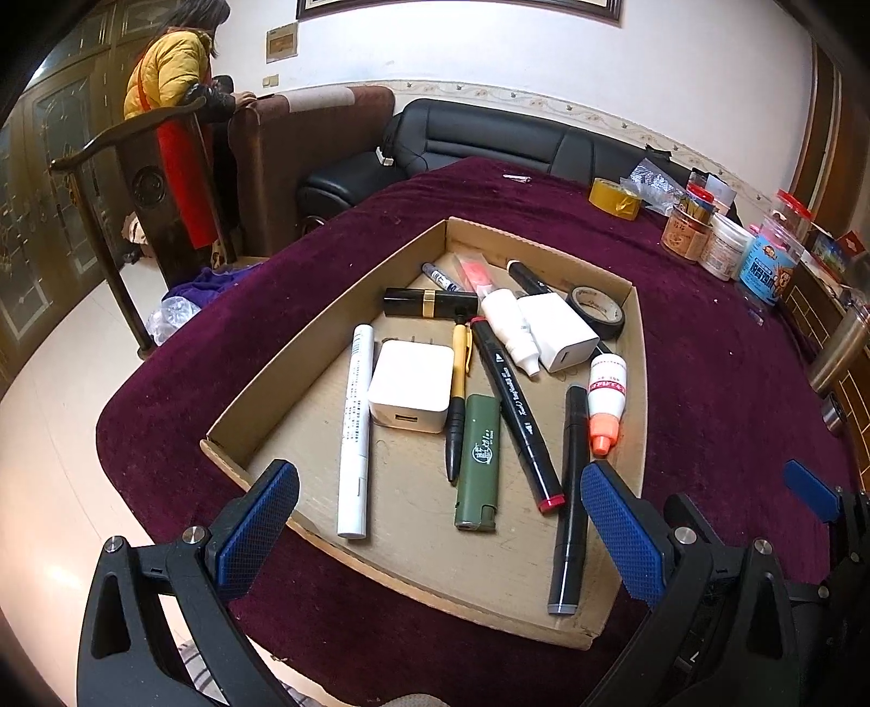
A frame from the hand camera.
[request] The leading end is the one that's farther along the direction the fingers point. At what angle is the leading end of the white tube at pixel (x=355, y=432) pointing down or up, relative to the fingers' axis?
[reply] 38 degrees up
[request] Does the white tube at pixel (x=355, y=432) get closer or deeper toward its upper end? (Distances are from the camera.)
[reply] deeper
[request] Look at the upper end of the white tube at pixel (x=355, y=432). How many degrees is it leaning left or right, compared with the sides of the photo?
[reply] 3 degrees right
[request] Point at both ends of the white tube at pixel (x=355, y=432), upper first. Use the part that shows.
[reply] (x=364, y=324) and (x=353, y=539)
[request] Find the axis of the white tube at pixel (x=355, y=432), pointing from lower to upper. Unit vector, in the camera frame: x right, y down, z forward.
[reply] (-0.07, -0.77, 0.63)
